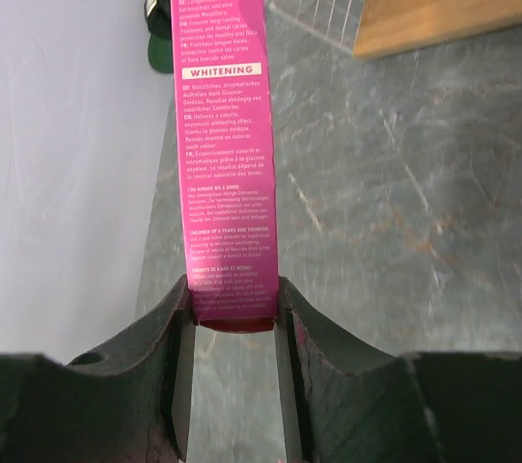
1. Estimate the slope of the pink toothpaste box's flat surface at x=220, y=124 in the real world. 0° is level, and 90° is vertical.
57°
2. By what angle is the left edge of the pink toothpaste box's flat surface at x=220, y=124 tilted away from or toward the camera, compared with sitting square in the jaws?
Away by 1°
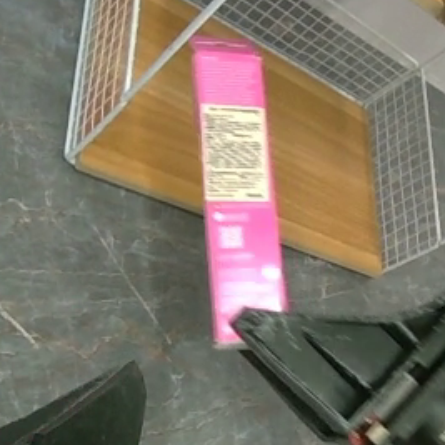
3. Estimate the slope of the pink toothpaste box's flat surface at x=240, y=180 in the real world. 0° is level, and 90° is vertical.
30°
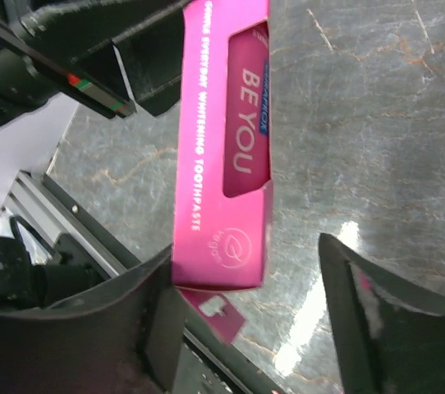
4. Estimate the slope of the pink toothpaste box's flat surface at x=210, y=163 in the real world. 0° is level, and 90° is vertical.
24°
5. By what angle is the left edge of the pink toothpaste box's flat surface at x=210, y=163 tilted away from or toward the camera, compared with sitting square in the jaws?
Away by 6°
